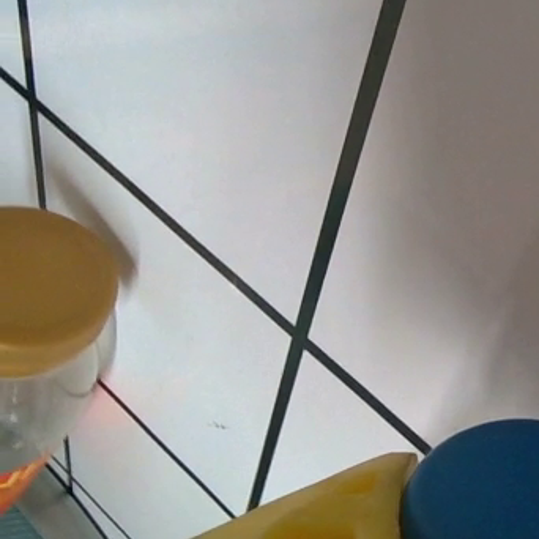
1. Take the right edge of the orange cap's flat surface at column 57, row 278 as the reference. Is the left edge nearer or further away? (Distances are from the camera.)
Nearer.
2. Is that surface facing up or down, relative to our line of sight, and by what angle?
19 degrees up.
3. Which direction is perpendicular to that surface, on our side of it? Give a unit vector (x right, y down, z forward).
(0.38, -0.33, -0.86)
